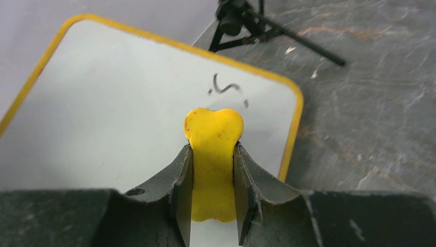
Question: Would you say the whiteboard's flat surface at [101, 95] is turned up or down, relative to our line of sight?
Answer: Up

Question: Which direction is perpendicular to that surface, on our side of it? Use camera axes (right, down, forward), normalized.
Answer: x=-0.04, y=-0.16, z=-0.99

